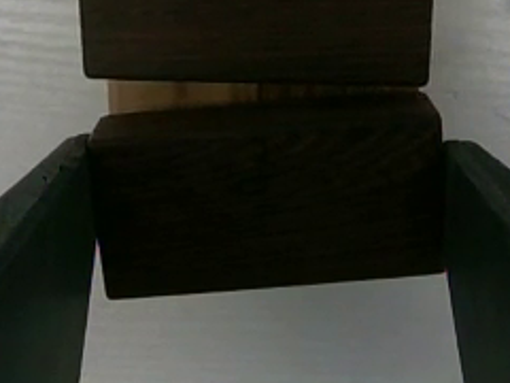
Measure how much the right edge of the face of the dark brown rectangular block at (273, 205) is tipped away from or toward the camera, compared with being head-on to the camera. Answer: 0°.
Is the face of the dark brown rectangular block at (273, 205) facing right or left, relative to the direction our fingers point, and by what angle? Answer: 1° right.
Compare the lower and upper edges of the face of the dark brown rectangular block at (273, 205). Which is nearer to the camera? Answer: Upper.
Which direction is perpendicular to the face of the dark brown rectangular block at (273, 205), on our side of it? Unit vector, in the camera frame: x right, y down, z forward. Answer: (-0.02, 0.39, -0.92)
